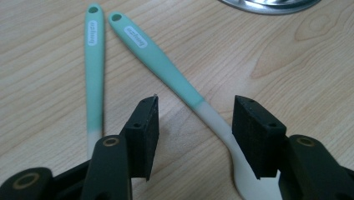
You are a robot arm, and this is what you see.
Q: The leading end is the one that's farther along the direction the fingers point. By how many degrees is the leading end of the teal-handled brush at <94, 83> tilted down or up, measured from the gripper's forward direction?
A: up by 53 deg
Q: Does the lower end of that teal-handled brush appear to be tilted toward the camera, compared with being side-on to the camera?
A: yes
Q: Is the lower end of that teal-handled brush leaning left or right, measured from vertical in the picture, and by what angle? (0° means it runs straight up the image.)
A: right by 1 deg
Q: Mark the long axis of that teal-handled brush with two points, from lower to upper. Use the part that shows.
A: <95, 157> and <93, 3>
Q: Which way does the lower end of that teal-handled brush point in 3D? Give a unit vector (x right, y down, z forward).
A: (0.16, 0.94, -0.31)
